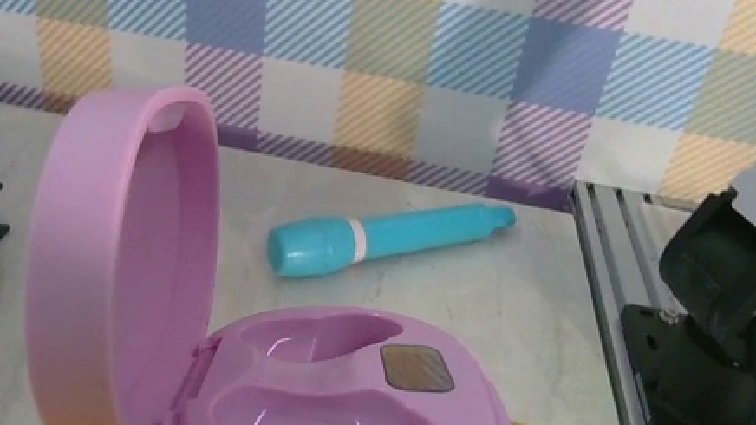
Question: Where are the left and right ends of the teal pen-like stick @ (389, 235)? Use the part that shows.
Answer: (267, 254) and (514, 216)

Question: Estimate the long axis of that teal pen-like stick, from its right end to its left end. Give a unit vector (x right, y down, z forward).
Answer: [-0.83, 0.11, -0.55]

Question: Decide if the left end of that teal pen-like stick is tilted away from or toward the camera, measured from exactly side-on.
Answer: Toward.

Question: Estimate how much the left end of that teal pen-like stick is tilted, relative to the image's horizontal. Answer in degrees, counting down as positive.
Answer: 9

